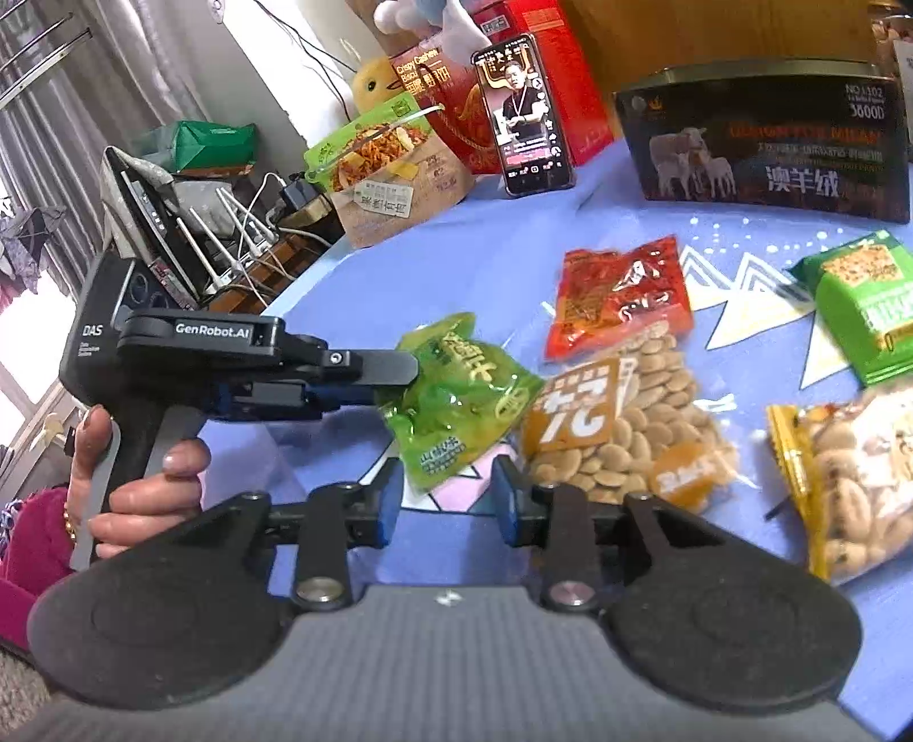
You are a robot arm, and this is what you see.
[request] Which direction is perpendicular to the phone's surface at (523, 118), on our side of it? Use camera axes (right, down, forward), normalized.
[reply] x=-0.61, y=0.42, z=-0.67
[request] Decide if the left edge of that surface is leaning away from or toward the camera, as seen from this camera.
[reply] away
